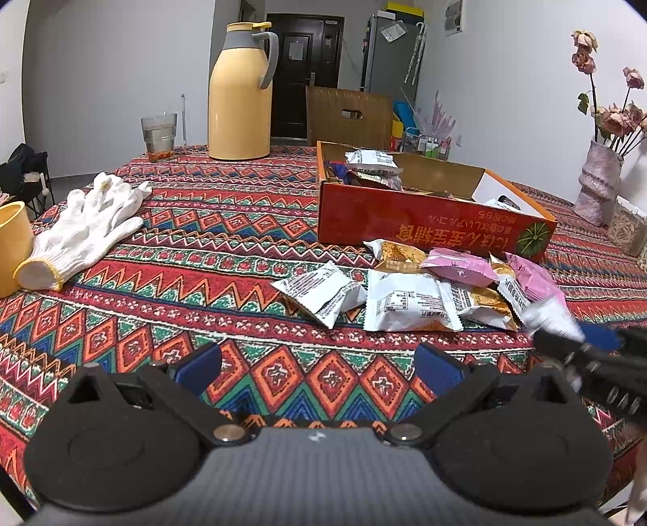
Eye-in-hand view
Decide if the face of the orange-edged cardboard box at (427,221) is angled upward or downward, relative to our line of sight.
Downward.

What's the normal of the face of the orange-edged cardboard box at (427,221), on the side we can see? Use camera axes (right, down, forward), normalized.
[0.02, 0.60, -0.80]

